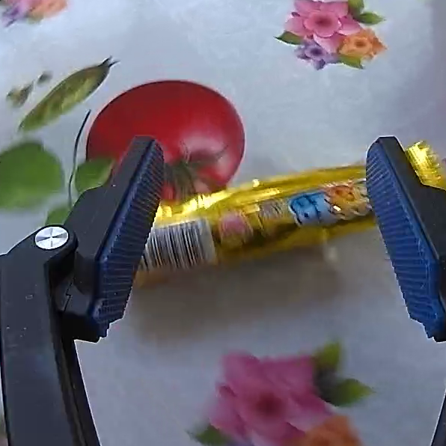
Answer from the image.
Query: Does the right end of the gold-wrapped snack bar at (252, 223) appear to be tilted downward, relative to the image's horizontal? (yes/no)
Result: no
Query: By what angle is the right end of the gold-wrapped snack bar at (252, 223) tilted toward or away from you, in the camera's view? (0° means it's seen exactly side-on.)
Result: away from me by 4 degrees
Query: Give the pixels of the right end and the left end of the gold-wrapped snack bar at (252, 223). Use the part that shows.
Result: (371, 190) and (132, 247)
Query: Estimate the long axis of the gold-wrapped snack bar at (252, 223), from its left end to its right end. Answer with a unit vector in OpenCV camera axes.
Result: [0.97, -0.23, 0.00]
